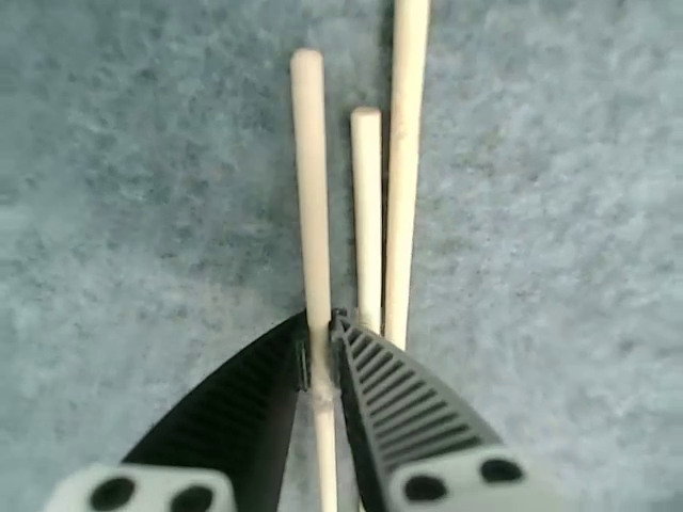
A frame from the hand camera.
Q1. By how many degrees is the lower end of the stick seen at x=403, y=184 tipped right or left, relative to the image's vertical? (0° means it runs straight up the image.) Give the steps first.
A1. Ends: lower x=396, y=348; upper x=411, y=0
Result: left by 2 deg

